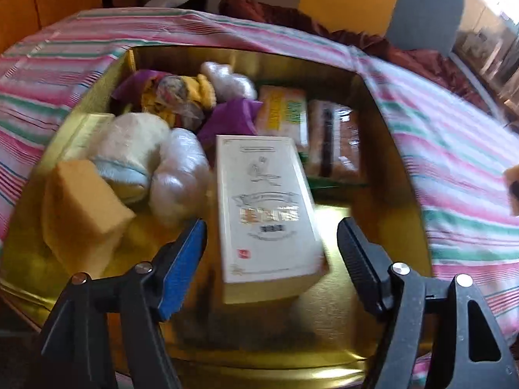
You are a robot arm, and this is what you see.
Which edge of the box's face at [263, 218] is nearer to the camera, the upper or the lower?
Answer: Lower
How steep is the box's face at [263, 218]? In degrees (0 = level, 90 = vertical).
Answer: 3°
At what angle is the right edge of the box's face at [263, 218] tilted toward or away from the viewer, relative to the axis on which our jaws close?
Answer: 8° away
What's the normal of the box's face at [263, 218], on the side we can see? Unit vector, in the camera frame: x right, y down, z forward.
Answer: x=0.10, y=-0.52, z=-0.85
